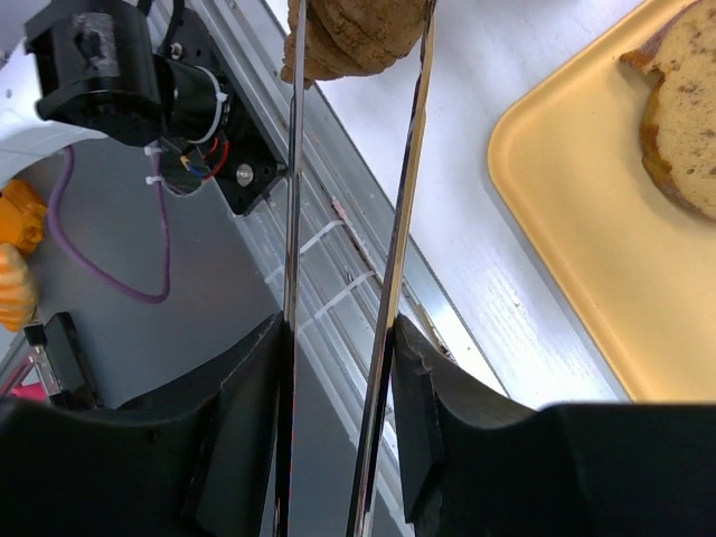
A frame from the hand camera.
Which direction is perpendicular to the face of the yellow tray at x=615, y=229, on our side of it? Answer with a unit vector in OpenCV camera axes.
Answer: (-0.51, 0.08, -0.86)
